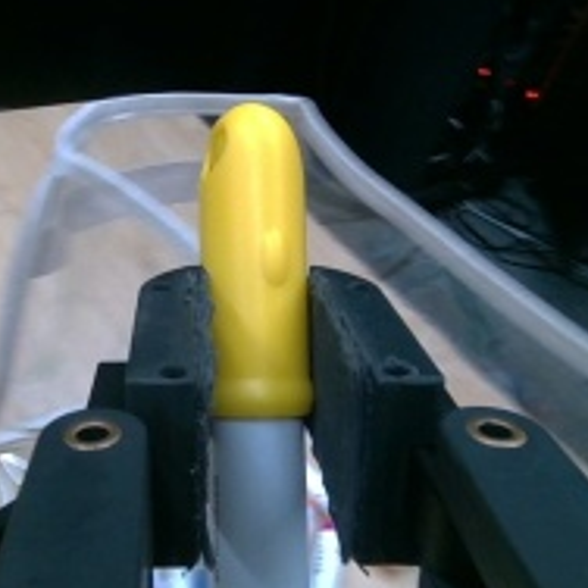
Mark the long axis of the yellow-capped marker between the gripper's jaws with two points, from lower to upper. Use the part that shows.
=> column 270, row 418 and column 246, row 104
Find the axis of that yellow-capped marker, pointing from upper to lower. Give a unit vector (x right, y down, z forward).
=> (0.08, 0.96, -0.26)
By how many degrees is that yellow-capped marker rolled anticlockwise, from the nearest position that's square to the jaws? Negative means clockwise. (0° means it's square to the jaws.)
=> 3
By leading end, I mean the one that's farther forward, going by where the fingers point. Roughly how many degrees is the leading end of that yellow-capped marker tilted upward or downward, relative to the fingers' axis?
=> 56 degrees up.
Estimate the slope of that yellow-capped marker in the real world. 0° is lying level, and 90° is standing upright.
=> 31 degrees.
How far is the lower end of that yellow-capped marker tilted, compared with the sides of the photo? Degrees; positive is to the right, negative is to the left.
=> 4
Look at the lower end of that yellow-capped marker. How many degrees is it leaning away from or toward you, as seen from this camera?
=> 19 degrees toward.
